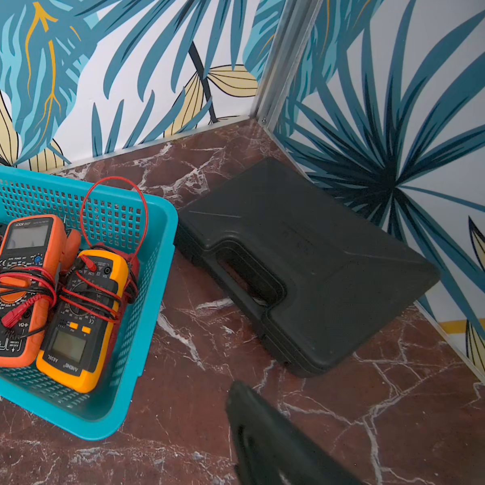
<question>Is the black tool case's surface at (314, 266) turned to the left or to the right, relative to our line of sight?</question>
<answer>to the right</answer>
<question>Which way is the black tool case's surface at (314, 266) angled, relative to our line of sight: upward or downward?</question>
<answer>upward</answer>
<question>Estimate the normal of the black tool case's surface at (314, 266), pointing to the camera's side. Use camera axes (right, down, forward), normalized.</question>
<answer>(0.26, -0.53, -0.81)</answer>
